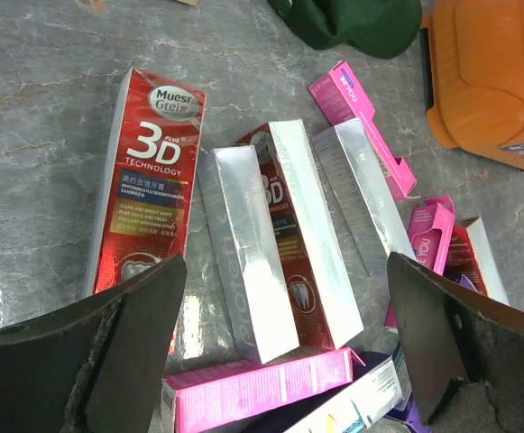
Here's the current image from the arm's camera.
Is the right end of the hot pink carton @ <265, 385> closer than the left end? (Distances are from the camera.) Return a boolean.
false

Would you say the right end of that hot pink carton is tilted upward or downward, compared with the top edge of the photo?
up

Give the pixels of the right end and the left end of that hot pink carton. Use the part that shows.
<362, 363> and <160, 409>

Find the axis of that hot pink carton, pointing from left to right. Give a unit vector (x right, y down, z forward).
x=0.89, y=0.05, z=0.46

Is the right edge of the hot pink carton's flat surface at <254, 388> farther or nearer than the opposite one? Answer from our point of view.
farther

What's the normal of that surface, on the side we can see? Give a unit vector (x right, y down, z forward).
x=0.48, y=-0.14, z=-0.87

